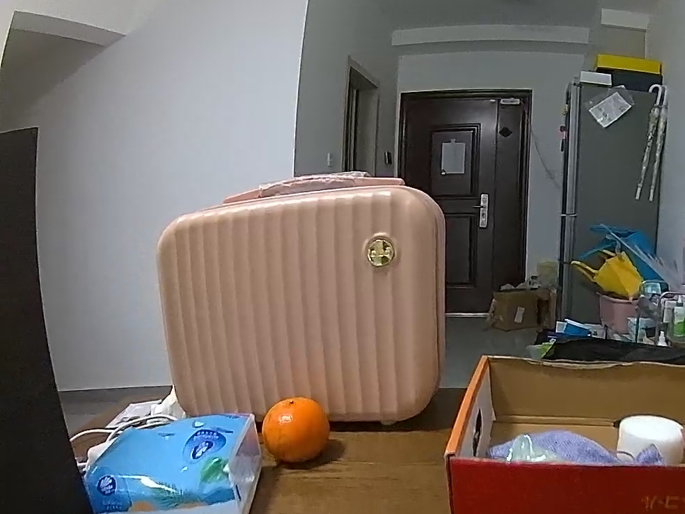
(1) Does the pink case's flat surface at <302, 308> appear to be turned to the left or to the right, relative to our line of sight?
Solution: to the left
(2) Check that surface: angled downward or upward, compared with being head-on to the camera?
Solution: downward
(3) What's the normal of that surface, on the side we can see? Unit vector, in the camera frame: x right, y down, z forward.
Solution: [-0.28, 0.08, -0.96]
